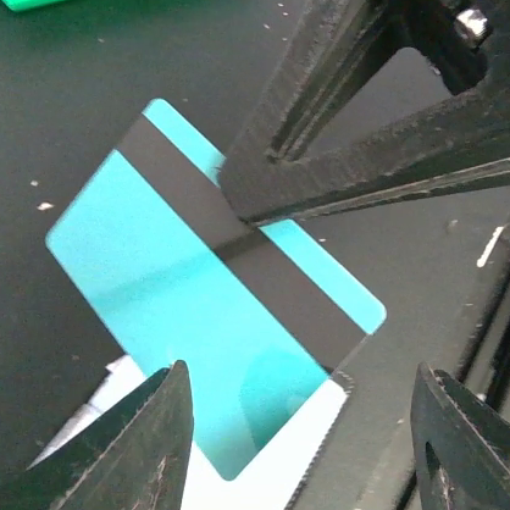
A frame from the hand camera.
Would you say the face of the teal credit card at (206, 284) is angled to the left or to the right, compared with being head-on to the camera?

to the left

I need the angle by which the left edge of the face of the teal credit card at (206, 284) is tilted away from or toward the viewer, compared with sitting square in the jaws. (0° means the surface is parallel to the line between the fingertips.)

18 deg away from the viewer

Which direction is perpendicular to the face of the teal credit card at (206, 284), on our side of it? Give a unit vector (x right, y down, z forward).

[-0.40, -0.16, -0.90]

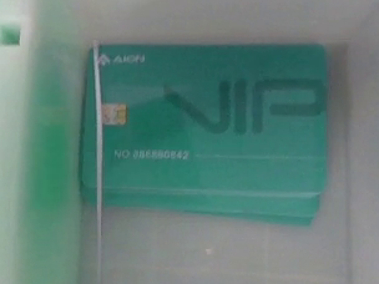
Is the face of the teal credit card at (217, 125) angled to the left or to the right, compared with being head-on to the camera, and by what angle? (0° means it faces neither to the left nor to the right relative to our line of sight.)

4 deg to the right

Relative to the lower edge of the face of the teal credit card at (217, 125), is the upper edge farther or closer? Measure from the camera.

farther

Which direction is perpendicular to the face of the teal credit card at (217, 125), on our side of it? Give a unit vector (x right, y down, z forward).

[0.01, -0.15, -0.99]

